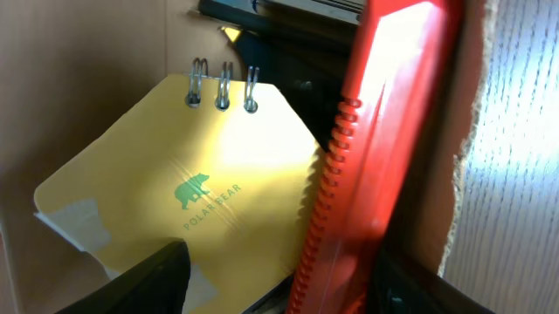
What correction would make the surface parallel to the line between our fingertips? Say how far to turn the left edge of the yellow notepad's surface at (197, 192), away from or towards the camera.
Turn it 2° away from the camera.
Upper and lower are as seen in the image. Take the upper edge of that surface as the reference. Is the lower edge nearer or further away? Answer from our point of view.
Further away.
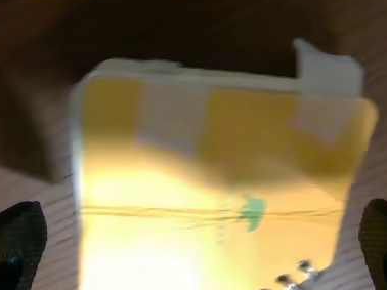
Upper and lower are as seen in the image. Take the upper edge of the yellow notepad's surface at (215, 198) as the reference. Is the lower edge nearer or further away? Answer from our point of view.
Further away.
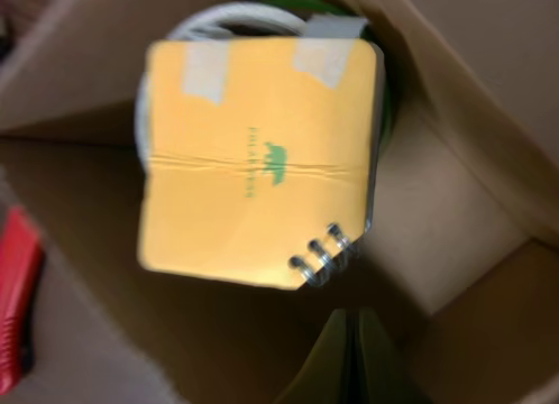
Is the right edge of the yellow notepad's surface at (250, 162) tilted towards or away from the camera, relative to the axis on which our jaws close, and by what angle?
8° towards.
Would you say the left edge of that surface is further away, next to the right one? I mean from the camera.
Yes.
